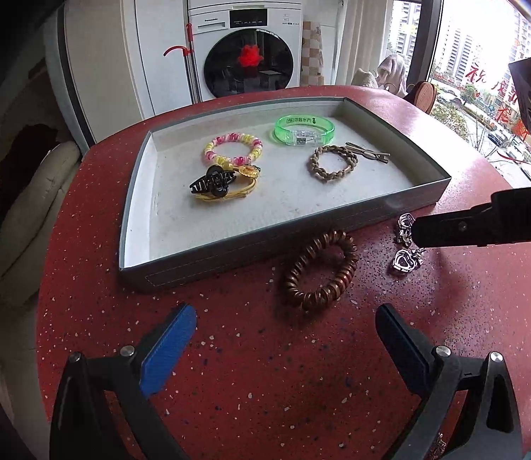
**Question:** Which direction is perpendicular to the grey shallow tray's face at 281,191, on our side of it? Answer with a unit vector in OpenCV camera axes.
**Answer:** (-0.06, -0.60, -0.80)

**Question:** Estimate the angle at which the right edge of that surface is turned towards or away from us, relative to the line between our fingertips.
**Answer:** 0 deg

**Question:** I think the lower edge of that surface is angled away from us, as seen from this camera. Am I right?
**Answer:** no

